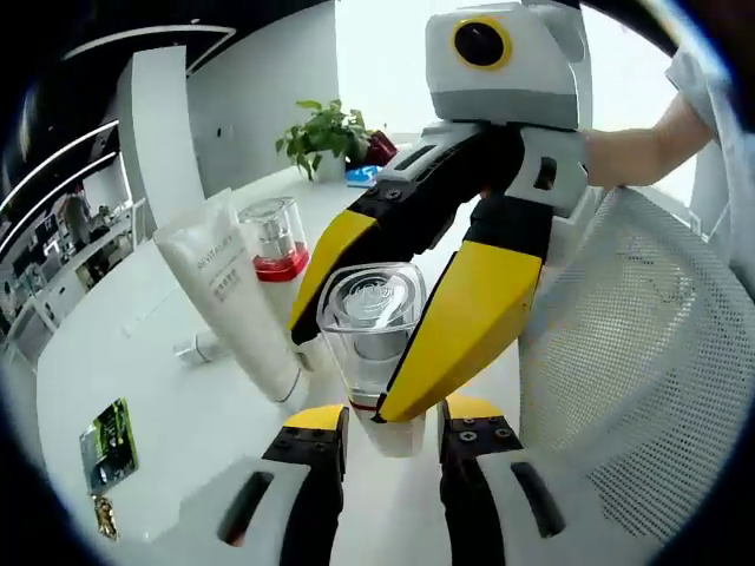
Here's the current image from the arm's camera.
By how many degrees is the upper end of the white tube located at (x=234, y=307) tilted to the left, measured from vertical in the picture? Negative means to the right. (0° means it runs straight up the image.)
28
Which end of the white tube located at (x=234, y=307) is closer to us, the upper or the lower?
The upper end
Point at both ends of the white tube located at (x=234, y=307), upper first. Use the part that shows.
(x=191, y=206) and (x=295, y=400)
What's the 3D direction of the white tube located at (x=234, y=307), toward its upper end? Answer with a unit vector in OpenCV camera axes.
(-0.13, -0.82, -0.56)
